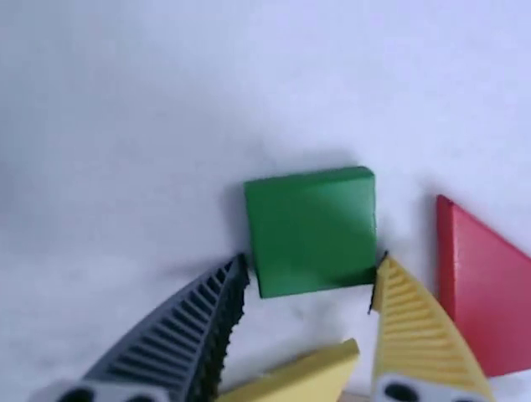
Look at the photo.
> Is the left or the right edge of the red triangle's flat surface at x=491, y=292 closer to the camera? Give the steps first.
Normal (right, down, forward): (0.08, 0.30, -0.95)
Result: The left edge.
